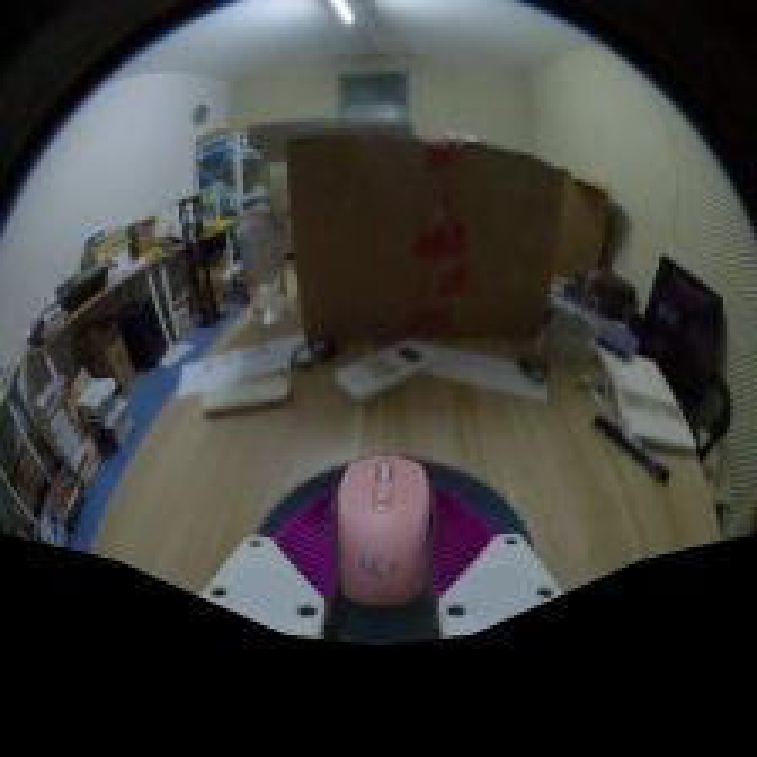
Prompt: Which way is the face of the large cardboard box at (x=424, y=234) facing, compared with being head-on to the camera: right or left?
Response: right

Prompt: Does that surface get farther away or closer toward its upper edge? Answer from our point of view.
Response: closer

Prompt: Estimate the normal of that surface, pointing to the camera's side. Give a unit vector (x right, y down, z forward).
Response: (0.08, 0.61, -0.79)

